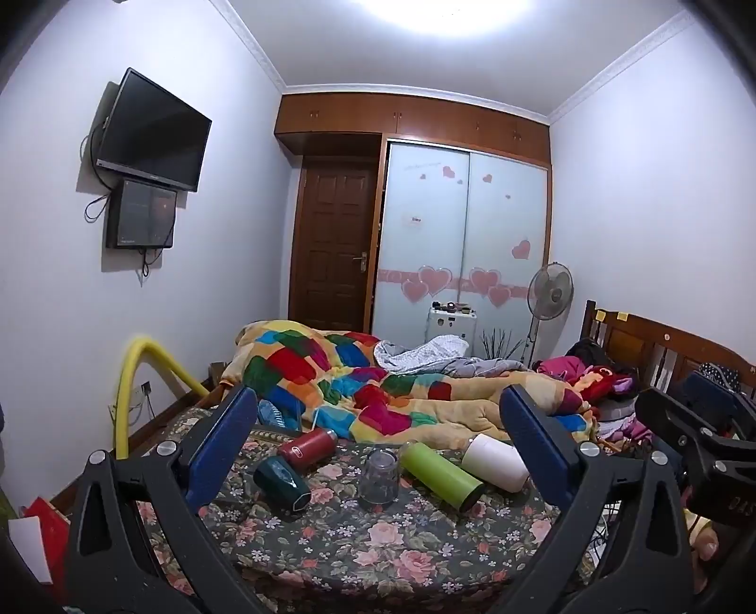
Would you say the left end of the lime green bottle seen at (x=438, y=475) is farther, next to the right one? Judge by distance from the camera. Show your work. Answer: Ends: left (x=401, y=446); right (x=476, y=502)
Axis, right to left (right, down, forward): x=-0.57, y=-0.21, z=0.80
Result: yes
